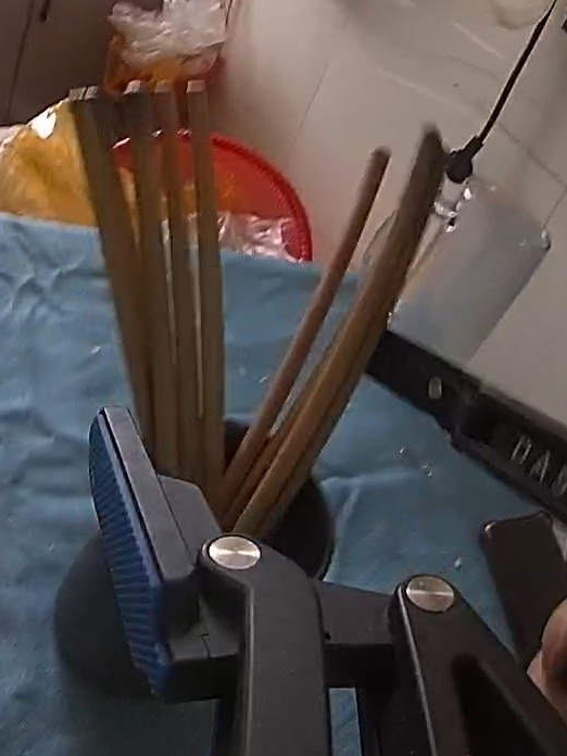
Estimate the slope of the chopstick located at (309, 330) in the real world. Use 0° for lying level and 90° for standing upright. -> 52°
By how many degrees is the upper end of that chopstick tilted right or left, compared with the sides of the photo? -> 24° right
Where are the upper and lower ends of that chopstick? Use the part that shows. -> (381, 148) and (220, 505)
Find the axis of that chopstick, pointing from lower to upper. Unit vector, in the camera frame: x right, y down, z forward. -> x=0.44, y=-0.90, z=0.00
